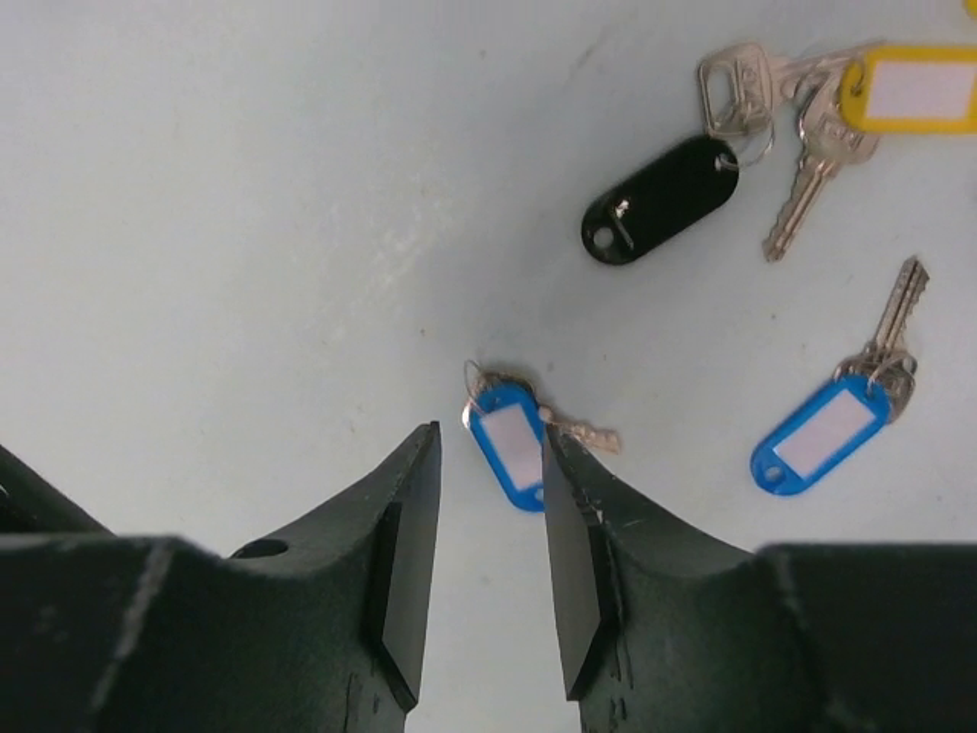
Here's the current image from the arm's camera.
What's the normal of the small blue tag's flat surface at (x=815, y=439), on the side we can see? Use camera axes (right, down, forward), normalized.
x=-0.15, y=0.23, z=-0.96
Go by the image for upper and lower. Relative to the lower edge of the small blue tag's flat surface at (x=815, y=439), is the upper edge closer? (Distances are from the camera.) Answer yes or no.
yes
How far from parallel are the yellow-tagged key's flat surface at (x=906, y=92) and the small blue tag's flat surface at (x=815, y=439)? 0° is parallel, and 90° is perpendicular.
10 degrees
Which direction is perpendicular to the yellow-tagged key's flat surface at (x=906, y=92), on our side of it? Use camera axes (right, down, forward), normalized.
x=0.02, y=0.28, z=-0.96
